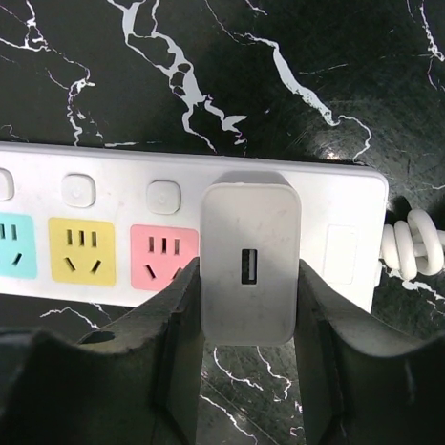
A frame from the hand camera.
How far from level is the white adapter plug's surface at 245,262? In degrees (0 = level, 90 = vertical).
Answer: 8°
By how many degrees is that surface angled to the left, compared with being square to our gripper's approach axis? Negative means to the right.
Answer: -4
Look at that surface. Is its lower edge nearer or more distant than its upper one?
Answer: more distant
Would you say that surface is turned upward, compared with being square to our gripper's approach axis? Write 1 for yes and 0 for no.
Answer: 1
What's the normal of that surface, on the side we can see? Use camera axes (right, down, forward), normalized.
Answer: x=-0.03, y=0.20, z=-0.98
